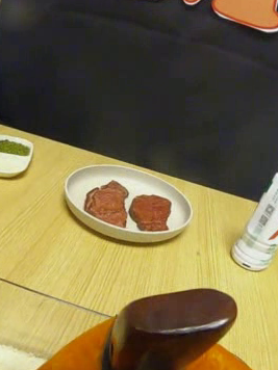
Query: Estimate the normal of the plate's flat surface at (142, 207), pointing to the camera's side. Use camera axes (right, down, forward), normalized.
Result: x=0.24, y=-0.86, z=-0.44
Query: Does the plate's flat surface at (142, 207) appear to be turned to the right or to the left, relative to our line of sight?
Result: To the right.
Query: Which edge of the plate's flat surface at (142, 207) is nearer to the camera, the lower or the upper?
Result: The lower edge.
